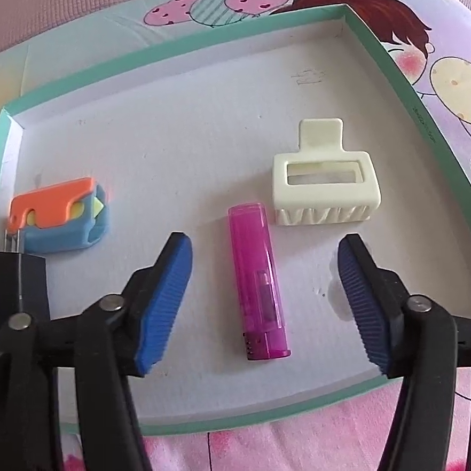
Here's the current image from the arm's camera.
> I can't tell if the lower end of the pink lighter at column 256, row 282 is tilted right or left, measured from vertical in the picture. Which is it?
right
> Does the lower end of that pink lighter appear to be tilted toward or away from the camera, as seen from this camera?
toward
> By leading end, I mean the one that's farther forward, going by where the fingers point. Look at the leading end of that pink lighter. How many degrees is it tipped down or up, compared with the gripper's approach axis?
up by 44°
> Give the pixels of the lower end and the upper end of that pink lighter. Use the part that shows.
column 268, row 360 and column 246, row 203
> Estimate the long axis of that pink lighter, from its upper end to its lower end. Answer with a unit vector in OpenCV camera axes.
x=0.11, y=0.95, z=-0.30
